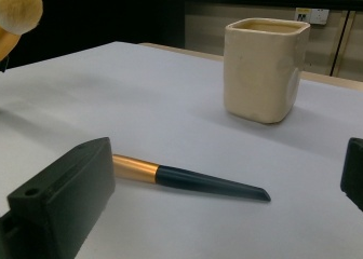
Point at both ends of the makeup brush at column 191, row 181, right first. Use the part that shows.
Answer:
column 271, row 197 and column 110, row 164
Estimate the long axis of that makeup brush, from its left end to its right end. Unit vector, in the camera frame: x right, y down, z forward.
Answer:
(0.95, 0.16, -0.25)
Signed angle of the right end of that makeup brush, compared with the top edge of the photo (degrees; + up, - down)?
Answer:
-11
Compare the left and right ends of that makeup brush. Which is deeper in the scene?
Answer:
Left.
